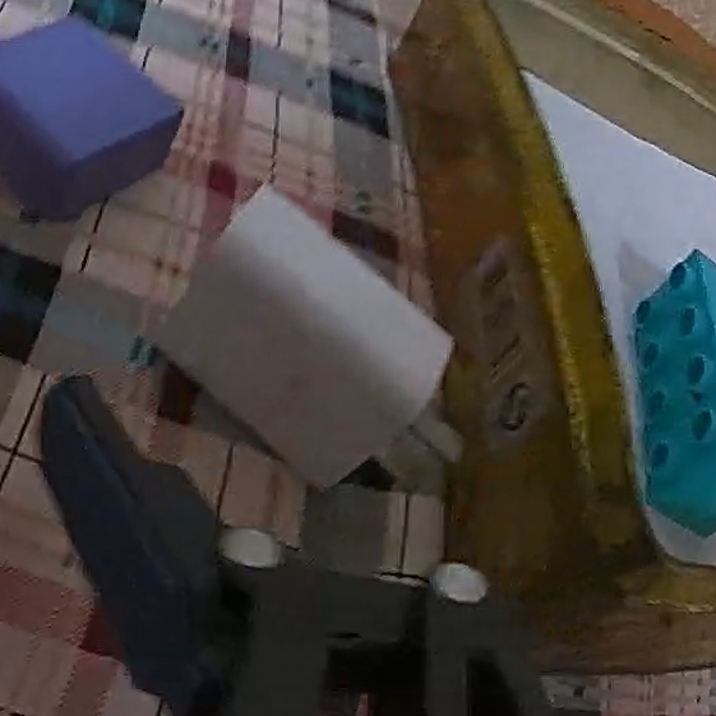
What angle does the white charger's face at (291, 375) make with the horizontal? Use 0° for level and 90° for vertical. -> 89 degrees
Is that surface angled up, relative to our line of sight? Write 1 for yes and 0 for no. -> 0
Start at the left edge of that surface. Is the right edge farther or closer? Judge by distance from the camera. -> closer
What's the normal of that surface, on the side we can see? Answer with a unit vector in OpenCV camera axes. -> [-0.36, 0.60, -0.72]
